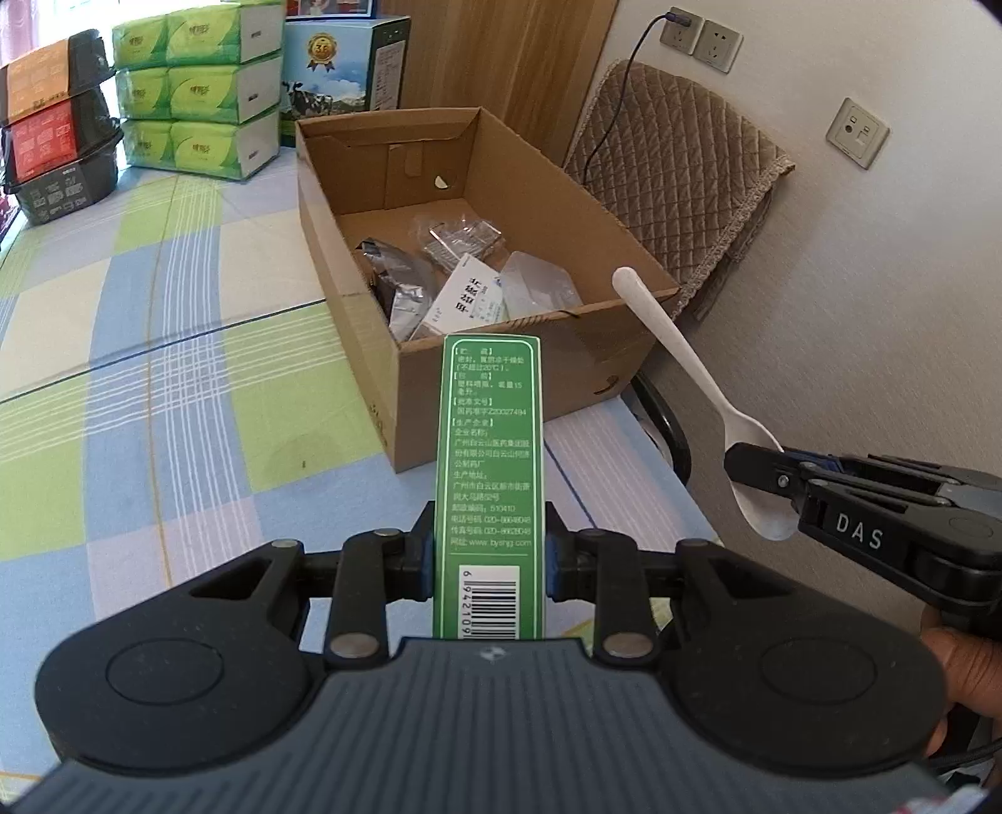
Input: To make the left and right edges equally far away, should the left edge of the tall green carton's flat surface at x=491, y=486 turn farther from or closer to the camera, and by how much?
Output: Turn it farther from the camera by 2°.
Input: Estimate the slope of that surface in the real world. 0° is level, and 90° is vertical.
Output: 17°.
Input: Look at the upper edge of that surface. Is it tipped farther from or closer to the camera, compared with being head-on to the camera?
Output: Farther from the camera.
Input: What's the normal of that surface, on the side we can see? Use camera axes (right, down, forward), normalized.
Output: x=0.05, y=-0.36, z=-0.93
